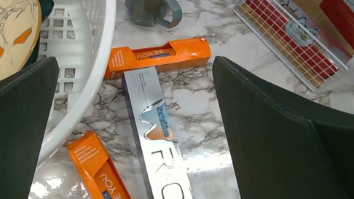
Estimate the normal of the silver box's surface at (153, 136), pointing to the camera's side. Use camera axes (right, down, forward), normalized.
(0.25, -0.34, -0.91)
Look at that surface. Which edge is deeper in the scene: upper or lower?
the upper edge
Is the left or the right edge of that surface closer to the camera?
the left edge
